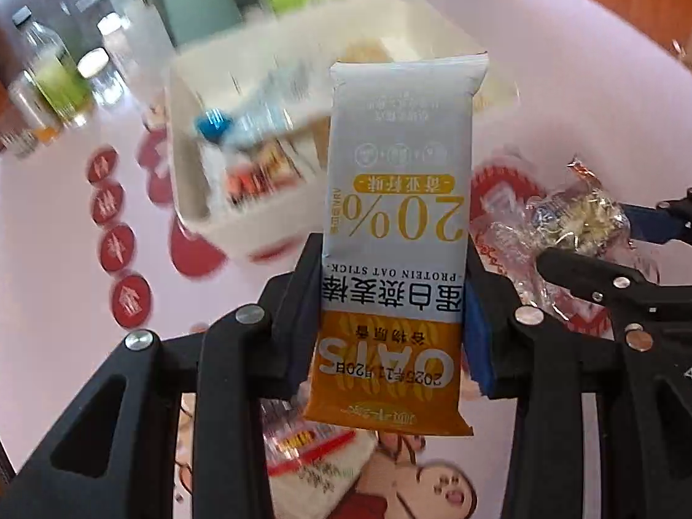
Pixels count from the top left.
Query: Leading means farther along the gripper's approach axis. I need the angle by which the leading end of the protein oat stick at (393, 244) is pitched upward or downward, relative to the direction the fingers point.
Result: Up by 61 degrees.
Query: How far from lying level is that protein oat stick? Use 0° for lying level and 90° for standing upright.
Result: 24 degrees.
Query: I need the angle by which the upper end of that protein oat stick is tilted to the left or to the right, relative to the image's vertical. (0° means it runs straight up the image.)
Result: Right by 3 degrees.
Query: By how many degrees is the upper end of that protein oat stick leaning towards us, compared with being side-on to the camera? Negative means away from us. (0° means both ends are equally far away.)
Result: 1
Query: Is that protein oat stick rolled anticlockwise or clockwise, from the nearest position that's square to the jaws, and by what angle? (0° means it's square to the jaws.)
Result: Clockwise by 3 degrees.
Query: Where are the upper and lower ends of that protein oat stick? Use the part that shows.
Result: (401, 51) and (382, 434)
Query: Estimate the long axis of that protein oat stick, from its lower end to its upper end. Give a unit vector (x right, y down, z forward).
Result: [0.06, -1.00, -0.05]
